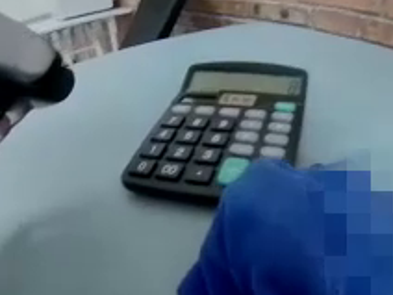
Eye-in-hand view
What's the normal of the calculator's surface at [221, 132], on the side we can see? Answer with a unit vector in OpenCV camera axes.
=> (-0.24, -0.71, -0.67)
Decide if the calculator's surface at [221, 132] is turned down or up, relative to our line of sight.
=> Up
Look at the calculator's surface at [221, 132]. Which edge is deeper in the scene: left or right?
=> Left
